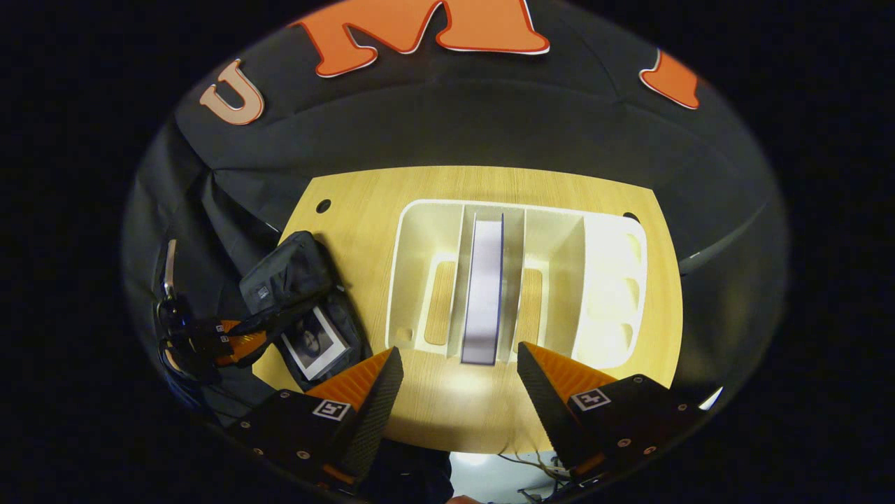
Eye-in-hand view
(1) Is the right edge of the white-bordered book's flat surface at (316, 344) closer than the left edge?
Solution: Yep.
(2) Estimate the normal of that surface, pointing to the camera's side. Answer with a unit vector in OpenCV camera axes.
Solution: (-0.19, -0.29, -0.94)
